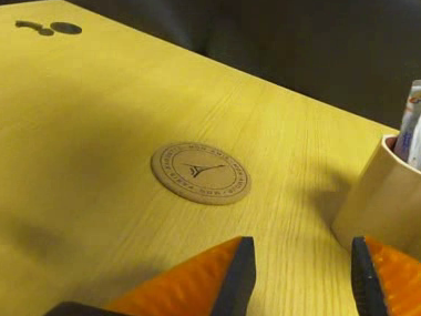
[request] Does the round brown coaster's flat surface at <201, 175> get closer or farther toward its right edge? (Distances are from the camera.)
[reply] Farther
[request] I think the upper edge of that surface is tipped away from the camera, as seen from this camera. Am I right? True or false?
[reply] True
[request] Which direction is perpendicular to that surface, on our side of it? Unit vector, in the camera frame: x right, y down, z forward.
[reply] x=0.28, y=-0.79, z=-0.54
